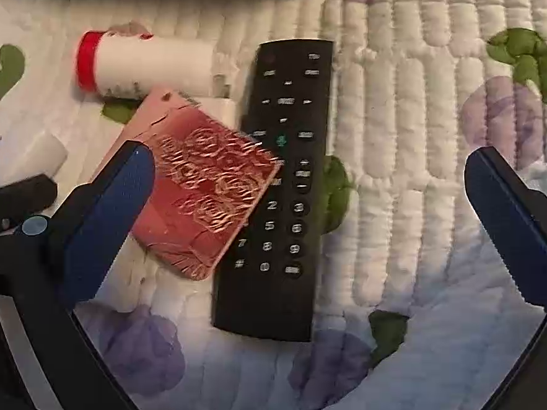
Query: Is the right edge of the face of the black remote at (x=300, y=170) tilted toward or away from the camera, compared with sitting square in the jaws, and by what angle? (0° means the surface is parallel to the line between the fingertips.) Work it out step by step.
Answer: Normal (right, down, forward): (-0.18, -0.20, -0.96)
Line between the fingertips: (1.00, 0.02, -0.09)
Result: Toward the camera by 6°.
